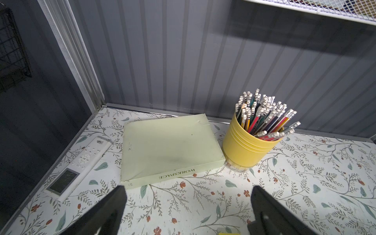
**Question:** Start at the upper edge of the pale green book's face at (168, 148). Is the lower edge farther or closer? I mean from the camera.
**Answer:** Closer

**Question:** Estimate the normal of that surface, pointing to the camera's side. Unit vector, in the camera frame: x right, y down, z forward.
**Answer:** x=0.13, y=-0.68, z=-0.72

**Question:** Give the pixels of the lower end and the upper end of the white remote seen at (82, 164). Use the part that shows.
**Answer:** (51, 197) and (105, 138)

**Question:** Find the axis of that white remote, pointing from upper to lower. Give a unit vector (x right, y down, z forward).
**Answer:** x=-0.31, y=0.64, z=-0.70

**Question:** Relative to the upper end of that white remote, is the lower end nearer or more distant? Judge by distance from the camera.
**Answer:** Nearer

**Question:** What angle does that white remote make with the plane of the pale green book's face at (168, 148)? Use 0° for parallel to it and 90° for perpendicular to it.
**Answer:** 1 degree

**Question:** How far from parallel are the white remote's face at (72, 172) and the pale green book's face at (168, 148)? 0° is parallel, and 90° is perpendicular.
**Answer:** 1 degree

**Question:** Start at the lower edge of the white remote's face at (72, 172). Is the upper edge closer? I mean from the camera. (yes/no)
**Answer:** No

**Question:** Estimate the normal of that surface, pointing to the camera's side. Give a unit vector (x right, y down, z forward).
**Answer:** x=0.13, y=-0.69, z=-0.71

